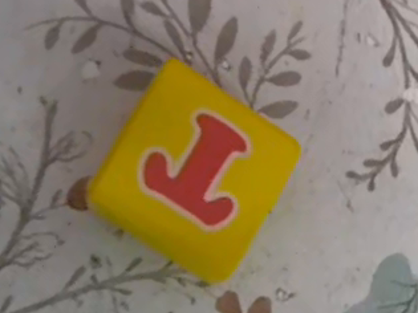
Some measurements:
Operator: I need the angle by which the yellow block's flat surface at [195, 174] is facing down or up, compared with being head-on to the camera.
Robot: Up by 9 degrees
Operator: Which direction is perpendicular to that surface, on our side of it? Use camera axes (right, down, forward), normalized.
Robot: (0.12, -0.17, -0.98)
